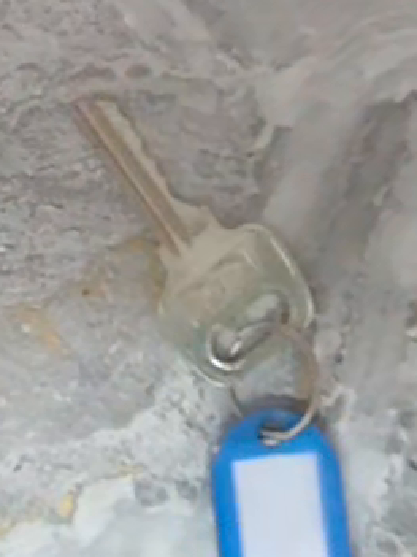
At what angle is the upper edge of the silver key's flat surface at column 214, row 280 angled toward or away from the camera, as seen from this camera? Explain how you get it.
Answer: Normal (right, down, forward): (-0.13, 0.13, -0.98)
Result: toward by 7°
